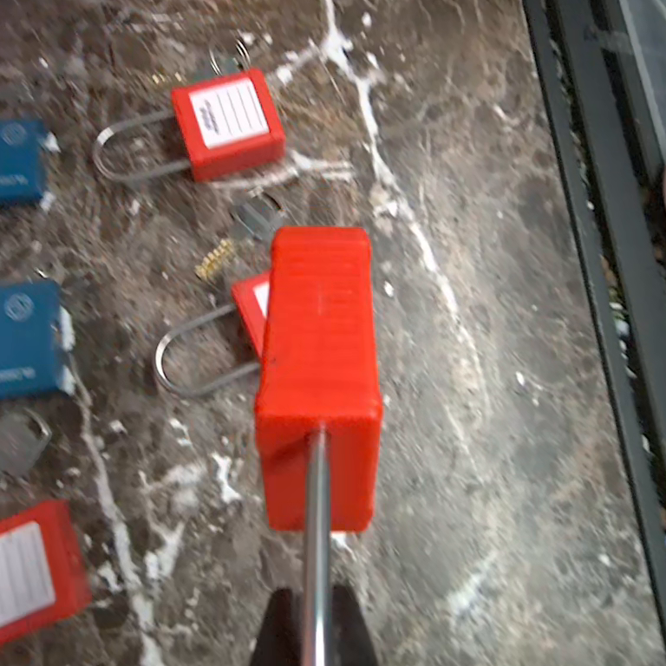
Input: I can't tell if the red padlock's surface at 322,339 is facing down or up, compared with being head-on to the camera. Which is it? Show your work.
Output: Normal (right, down, forward): x=0.02, y=-0.69, z=-0.72
Result: Up
